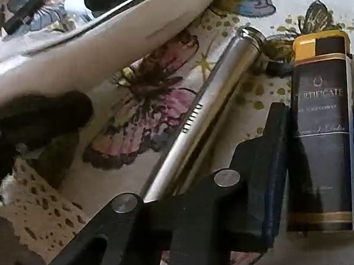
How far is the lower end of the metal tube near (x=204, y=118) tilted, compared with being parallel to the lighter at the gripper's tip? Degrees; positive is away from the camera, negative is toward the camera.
4
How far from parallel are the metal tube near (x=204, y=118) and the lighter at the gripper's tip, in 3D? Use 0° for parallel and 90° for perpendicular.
20°
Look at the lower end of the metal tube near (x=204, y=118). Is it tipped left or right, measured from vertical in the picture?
Left
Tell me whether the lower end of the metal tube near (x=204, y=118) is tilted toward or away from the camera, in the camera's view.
Toward
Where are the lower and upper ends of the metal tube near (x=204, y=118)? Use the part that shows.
(x=156, y=207) and (x=255, y=30)
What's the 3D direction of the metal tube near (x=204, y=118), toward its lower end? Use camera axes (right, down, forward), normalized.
(-0.50, 0.83, -0.23)
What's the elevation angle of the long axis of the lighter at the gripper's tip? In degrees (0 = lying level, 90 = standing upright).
5°
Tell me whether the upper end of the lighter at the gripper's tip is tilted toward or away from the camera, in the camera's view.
Away
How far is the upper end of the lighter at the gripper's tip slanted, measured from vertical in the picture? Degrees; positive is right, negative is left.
-1
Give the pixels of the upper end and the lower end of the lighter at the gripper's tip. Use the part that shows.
(x=319, y=30) and (x=321, y=232)
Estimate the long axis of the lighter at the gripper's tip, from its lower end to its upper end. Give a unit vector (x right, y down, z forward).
(0.19, -0.93, 0.31)
